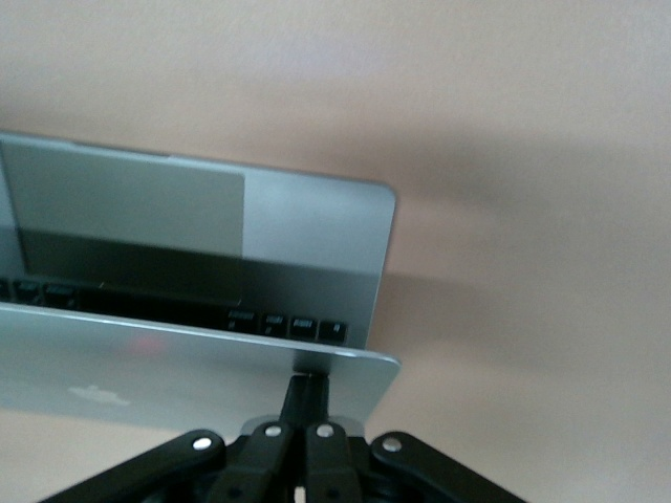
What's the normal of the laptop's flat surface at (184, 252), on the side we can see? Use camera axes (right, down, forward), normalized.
x=-0.03, y=0.41, z=-0.91
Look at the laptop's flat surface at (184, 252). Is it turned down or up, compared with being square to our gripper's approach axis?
Down
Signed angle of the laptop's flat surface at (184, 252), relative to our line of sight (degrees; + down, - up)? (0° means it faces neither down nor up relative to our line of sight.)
26
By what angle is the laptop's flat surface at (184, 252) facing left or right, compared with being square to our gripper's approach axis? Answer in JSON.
{"direction": "left", "degrees": 3}
